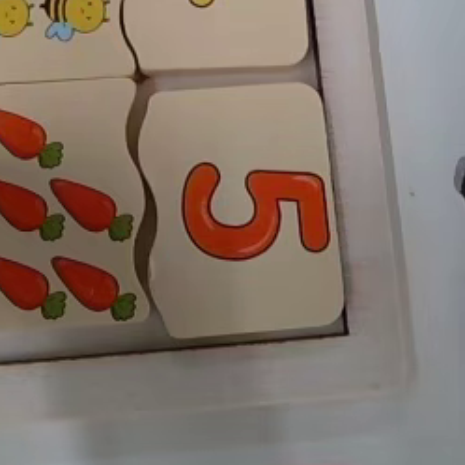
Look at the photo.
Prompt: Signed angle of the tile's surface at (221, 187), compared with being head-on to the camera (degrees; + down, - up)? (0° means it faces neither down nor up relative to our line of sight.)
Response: -4

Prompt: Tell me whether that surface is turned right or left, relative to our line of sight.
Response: Right

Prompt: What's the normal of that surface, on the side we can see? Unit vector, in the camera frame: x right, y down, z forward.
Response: (0.16, -0.01, -0.99)

